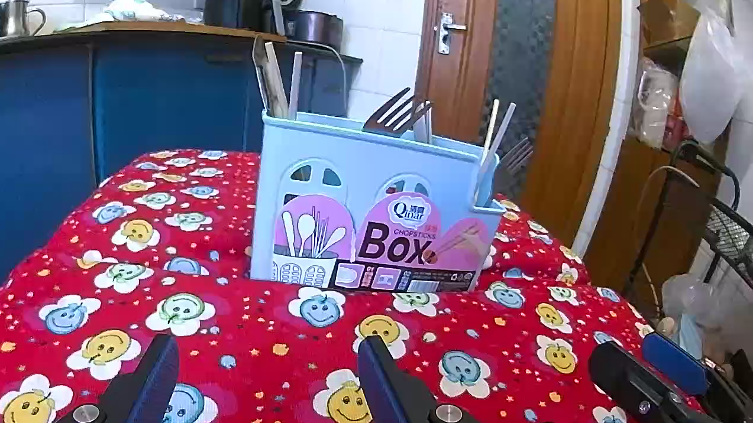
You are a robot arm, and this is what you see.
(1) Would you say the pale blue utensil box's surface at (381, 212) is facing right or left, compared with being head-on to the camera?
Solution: right
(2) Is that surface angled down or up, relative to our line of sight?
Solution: down
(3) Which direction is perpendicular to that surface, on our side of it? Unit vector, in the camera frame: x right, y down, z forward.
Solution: (0.27, 0.37, -0.89)
